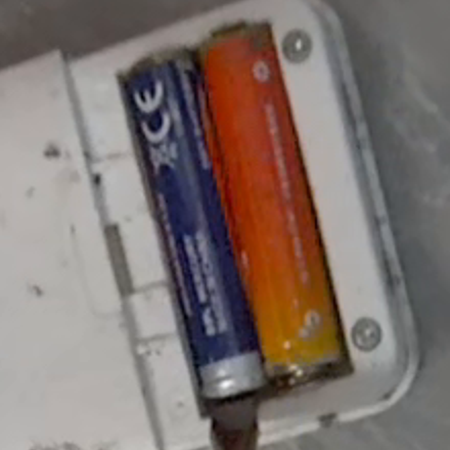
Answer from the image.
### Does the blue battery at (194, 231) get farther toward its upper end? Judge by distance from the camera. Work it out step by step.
Ends: upper (151, 57); lower (236, 397)
Axis, lower to upper (right, down, forward): (-0.26, -0.95, 0.17)
Result: Yes.

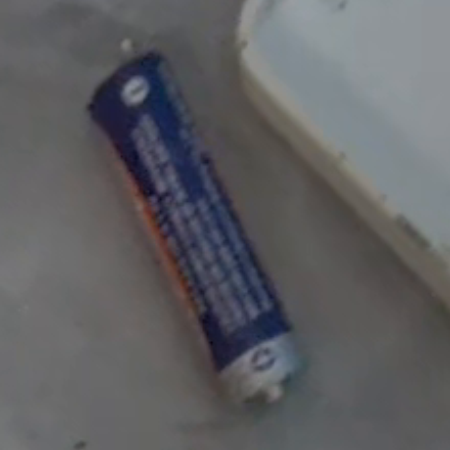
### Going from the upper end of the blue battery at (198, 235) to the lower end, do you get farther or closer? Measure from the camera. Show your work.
Ends: lower (278, 397); upper (116, 69)
Axis, upper to lower (right, down, forward): (0.48, 0.84, -0.24)
Result: Closer.

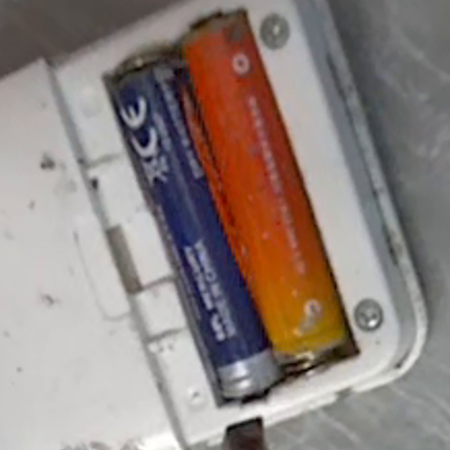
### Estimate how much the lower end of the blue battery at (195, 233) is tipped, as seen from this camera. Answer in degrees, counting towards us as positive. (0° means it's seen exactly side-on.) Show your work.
Ends: lower (252, 398); upper (134, 61)
Axis, upper to lower (right, down, forward): (0.35, 0.94, -0.04)
Result: 2

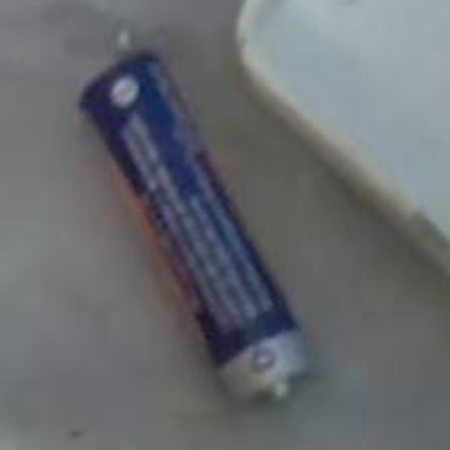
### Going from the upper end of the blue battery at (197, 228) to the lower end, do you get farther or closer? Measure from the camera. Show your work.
Ends: lower (279, 399); upper (116, 60)
Axis, upper to lower (right, down, forward): (0.44, 0.88, -0.20)
Result: Closer.

